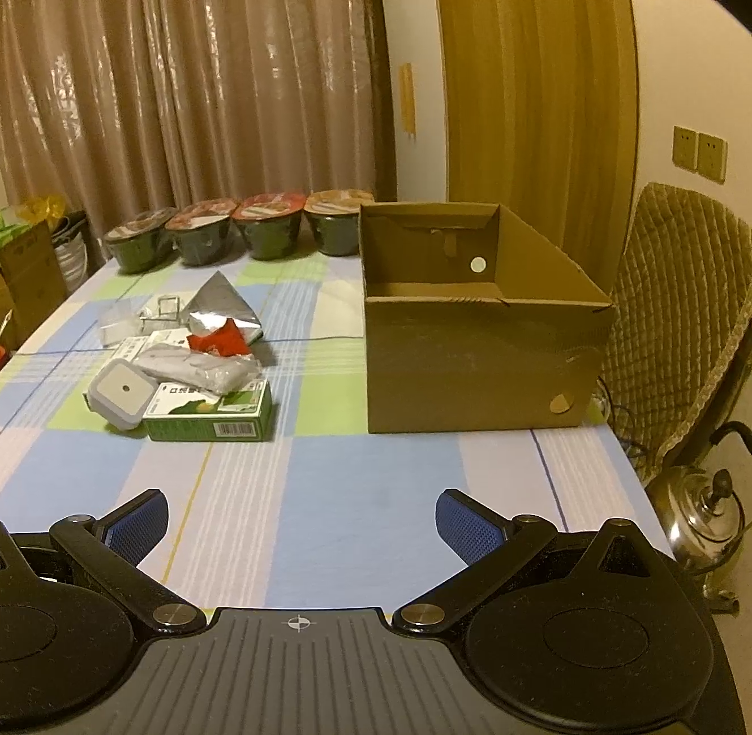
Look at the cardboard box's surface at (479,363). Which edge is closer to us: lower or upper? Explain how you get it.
Normal (right, down, forward): [0.04, 0.56, -0.83]
Result: The upper edge
